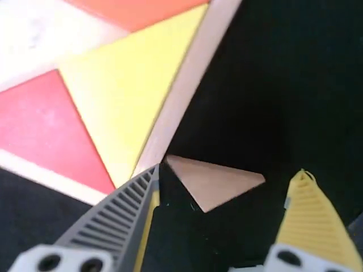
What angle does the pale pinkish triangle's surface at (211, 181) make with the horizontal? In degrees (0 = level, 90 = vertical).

1°

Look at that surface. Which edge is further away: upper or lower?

lower

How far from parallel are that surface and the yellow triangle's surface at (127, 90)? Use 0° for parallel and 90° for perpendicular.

0°

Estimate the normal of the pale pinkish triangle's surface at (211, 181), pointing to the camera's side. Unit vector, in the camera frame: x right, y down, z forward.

(-0.05, 0.32, -0.95)

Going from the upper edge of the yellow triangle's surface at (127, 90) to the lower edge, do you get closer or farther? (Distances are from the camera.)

farther

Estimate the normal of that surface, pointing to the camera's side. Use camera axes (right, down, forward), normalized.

(-0.05, 0.31, -0.95)

